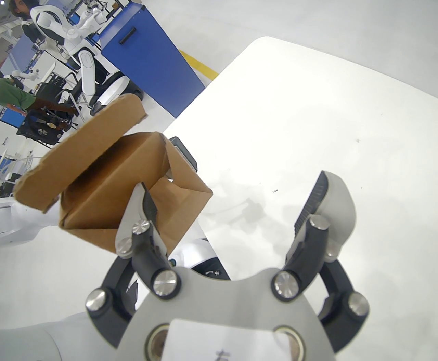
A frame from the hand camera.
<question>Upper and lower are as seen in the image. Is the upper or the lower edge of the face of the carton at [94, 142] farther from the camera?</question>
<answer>The lower edge.</answer>
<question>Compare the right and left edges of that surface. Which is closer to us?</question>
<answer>The left edge.</answer>
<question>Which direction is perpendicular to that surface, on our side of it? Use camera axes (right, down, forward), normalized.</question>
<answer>[0.80, 0.43, -0.41]</answer>
